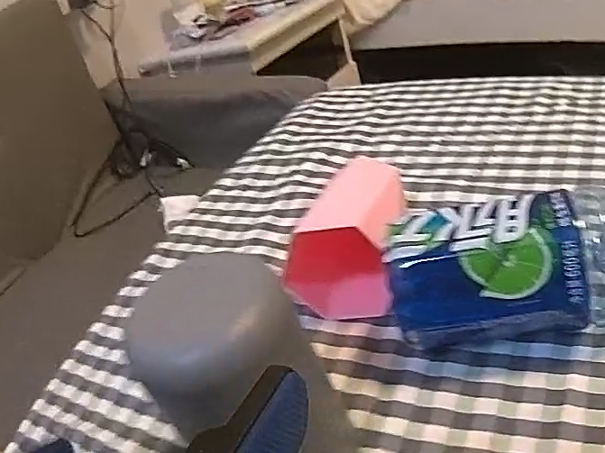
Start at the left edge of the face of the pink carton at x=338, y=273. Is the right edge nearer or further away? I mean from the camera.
Nearer.
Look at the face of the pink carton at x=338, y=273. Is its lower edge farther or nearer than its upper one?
Farther.
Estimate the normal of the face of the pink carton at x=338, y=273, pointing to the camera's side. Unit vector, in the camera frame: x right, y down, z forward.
x=-0.28, y=0.50, z=-0.82
